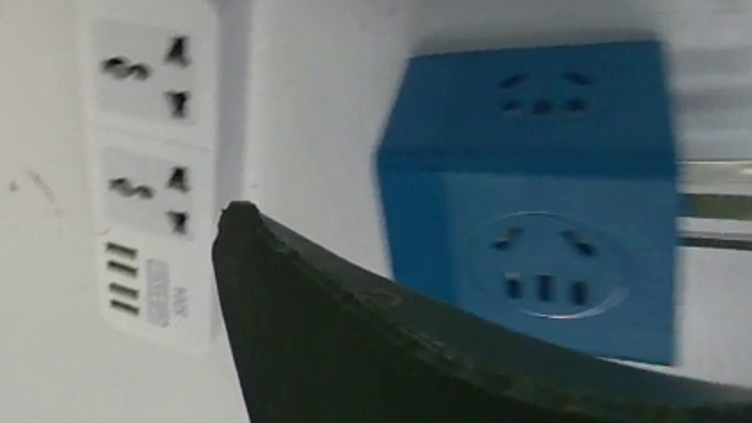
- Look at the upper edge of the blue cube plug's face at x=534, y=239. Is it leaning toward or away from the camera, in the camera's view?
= toward
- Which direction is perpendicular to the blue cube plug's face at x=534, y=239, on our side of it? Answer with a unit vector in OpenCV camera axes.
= x=-0.19, y=0.58, z=-0.79
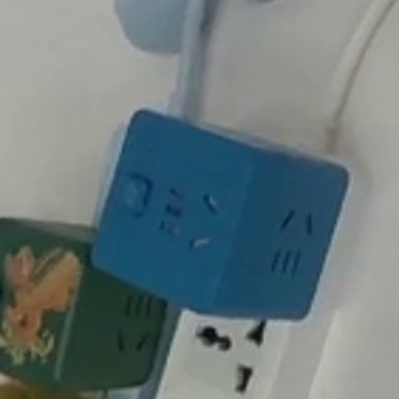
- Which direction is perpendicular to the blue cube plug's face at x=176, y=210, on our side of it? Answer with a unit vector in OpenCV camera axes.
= x=-0.61, y=-0.15, z=-0.78
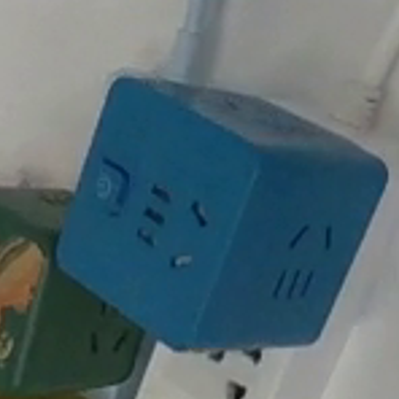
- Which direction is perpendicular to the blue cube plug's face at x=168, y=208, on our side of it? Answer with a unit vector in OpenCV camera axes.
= x=-0.63, y=-0.04, z=-0.77
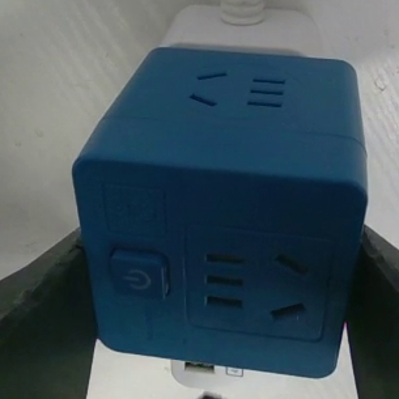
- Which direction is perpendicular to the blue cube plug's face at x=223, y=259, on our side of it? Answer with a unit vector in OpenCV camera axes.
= x=-0.17, y=0.57, z=-0.80
